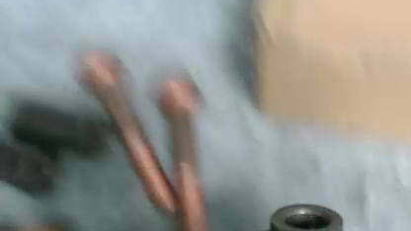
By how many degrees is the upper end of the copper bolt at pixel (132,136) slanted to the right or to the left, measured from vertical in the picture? to the left by 28 deg
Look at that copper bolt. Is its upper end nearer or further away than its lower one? further away
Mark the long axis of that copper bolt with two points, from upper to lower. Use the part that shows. (89,52) and (172,212)
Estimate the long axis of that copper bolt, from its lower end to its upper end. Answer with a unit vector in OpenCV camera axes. [-0.43, -0.76, 0.49]
